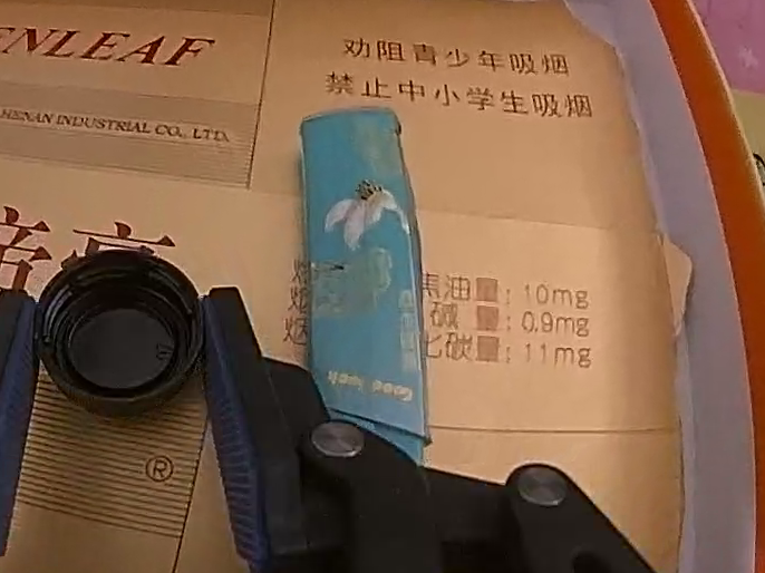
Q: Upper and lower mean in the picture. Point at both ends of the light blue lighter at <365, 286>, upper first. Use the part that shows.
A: <352, 108> and <367, 464>
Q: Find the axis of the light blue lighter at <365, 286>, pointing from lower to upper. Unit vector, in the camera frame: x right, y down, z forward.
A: x=-0.07, y=-0.93, z=0.37
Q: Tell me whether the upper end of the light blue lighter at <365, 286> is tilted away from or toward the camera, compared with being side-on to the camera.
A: Away
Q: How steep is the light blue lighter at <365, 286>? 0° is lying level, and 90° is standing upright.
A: 4 degrees
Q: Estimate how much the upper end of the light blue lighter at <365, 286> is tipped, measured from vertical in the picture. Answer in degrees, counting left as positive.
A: 2
